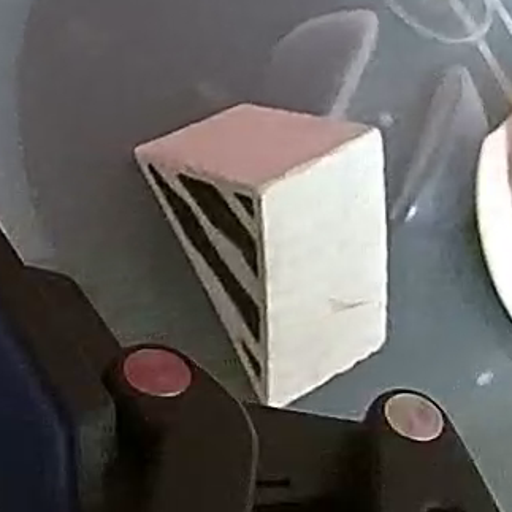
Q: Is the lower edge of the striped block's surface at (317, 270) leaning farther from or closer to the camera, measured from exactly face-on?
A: Farther.
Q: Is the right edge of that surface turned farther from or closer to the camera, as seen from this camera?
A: Farther.
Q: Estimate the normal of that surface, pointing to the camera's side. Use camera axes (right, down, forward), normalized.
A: (0.57, 0.23, -0.79)
